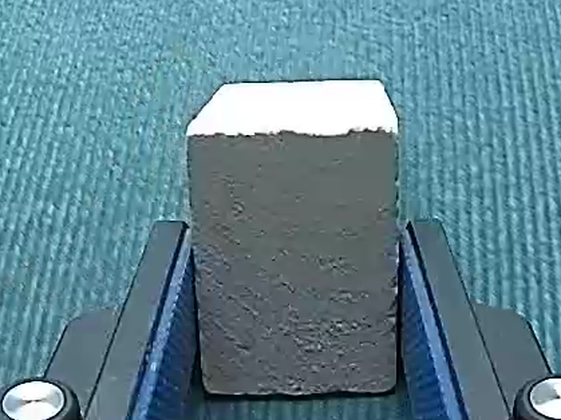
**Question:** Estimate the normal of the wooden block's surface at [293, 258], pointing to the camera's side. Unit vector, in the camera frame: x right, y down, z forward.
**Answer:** (-0.06, 0.36, -0.93)

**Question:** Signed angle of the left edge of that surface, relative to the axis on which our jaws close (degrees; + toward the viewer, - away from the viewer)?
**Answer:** -2

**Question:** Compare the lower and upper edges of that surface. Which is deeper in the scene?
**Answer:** The lower edge

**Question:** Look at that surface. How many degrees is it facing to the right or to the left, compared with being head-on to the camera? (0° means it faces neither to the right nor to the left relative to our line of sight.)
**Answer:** 3 deg to the left

